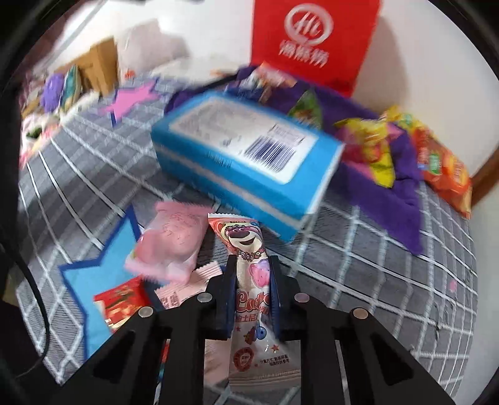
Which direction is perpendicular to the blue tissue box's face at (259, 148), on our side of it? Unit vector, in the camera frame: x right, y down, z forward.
(0.05, -0.51, -0.86)

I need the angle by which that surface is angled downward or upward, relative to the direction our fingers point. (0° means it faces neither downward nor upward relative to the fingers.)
43 degrees upward

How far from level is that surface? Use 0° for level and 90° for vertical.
4 degrees

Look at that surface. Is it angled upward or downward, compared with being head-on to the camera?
upward

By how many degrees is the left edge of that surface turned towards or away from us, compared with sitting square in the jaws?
3 degrees towards us

